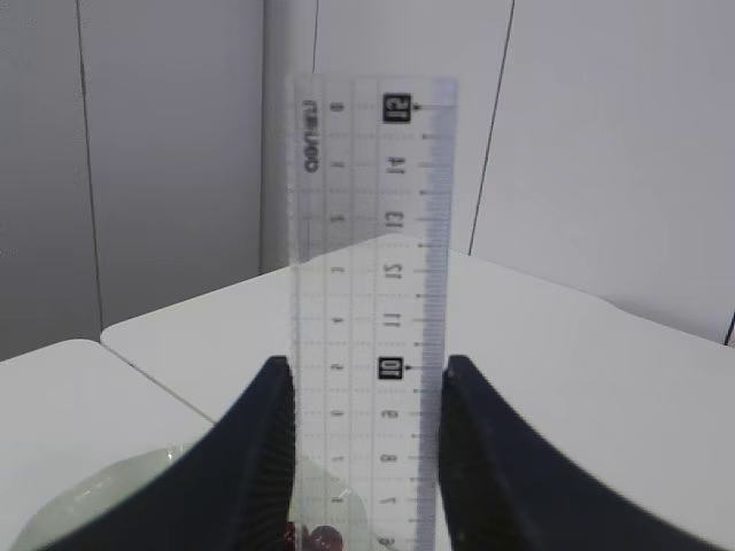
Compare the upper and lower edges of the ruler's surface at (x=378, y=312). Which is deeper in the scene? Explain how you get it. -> Normal (right, down, forward): x=-0.02, y=0.25, z=-0.97
Result: the lower edge
